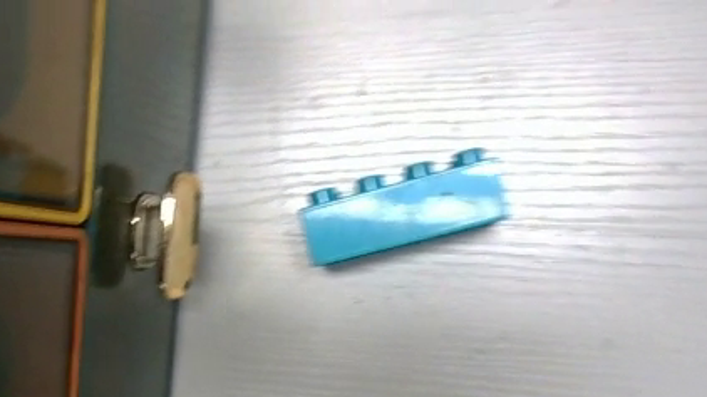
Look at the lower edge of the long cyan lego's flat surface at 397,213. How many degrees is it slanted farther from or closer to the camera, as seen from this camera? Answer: 5° closer to the camera
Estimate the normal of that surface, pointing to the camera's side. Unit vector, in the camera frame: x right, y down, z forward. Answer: [-0.07, -0.10, -0.99]
